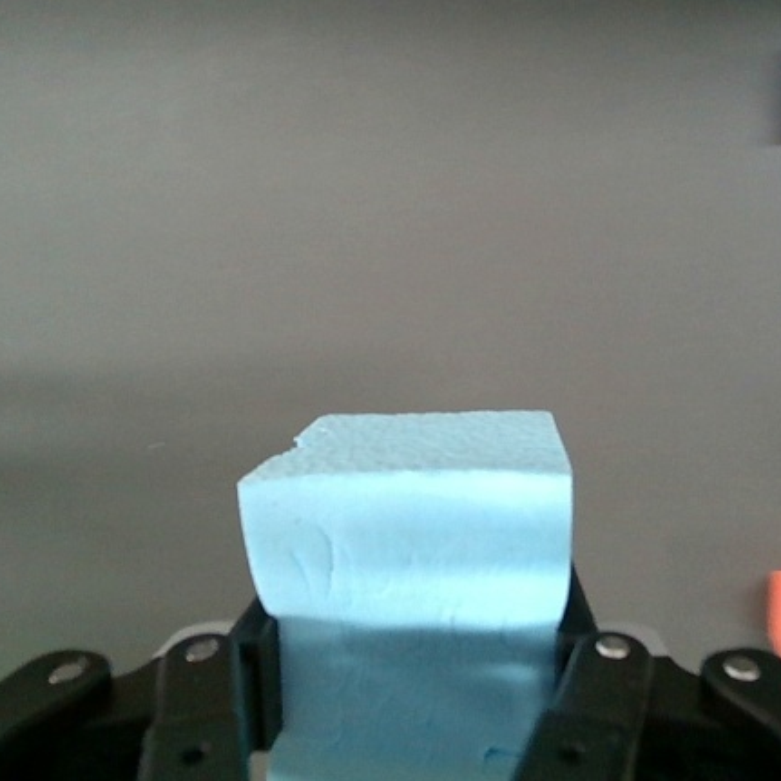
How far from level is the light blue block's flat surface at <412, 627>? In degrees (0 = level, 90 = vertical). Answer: 11 degrees
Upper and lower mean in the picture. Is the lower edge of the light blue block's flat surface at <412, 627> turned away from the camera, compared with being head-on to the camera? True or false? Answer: true
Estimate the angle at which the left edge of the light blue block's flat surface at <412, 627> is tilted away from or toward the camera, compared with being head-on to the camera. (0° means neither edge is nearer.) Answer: 7 degrees away from the camera
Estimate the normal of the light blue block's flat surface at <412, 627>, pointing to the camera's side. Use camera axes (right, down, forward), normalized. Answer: (-0.15, 0.11, -0.98)
